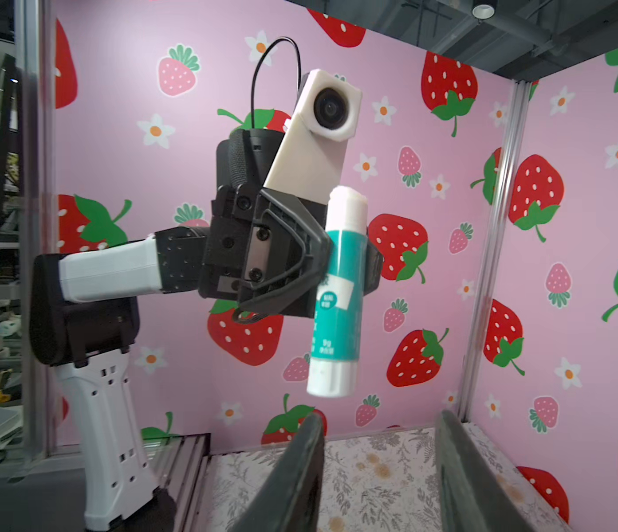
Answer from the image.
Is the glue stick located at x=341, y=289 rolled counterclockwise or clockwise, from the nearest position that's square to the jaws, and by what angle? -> 5 deg clockwise
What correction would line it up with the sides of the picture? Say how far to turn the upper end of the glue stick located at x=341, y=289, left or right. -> Turn it 5 deg left
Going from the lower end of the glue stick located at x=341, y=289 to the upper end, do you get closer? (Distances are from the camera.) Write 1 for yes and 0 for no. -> 0
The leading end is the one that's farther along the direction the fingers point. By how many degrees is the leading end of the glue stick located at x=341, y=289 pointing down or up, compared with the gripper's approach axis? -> 49 deg up
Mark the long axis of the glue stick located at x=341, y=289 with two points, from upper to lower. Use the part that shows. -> x=351, y=187 and x=331, y=397
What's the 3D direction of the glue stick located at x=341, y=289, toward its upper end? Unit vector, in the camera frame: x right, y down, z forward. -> [0.12, -0.97, 0.22]
